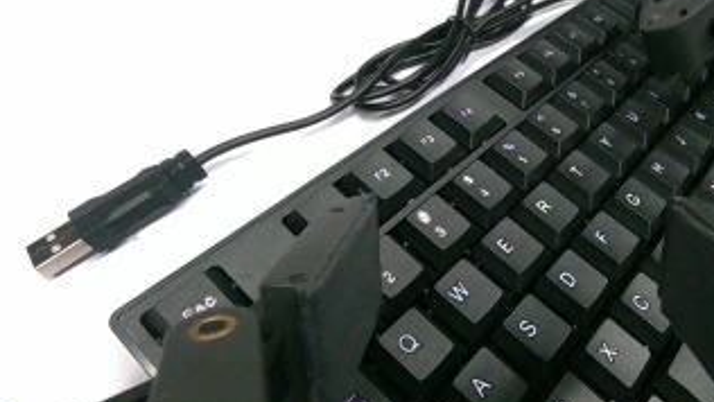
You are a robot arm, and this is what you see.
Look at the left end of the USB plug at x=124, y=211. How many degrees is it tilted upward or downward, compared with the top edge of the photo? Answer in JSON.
{"direction": "down", "degrees": 31}
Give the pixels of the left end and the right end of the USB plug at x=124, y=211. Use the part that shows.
x=33, y=266 and x=199, y=164
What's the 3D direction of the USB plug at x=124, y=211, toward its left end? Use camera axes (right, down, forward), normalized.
x=-0.75, y=0.60, z=-0.29
